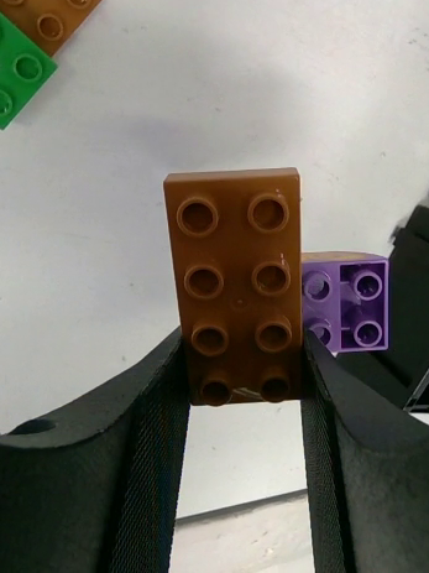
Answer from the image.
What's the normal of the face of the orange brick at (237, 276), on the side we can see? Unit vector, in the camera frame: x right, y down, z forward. (-0.04, 0.38, -0.92)
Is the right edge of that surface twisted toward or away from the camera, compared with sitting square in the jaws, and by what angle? 4° away
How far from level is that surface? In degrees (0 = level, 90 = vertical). 27°
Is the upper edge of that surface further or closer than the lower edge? closer
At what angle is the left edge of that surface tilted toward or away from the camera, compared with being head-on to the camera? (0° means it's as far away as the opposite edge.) 0°
